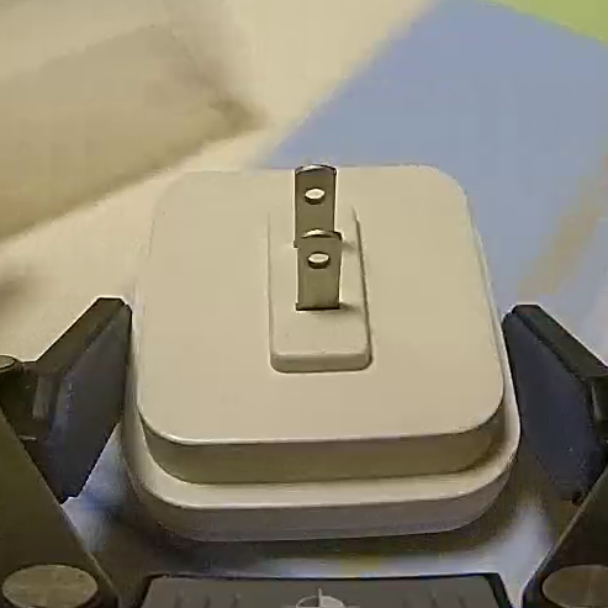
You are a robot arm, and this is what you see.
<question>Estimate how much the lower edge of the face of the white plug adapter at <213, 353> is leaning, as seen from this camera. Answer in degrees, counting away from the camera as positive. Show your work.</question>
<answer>Normal (right, down, forward): [-0.03, -0.62, -0.79]
Result: -35</answer>
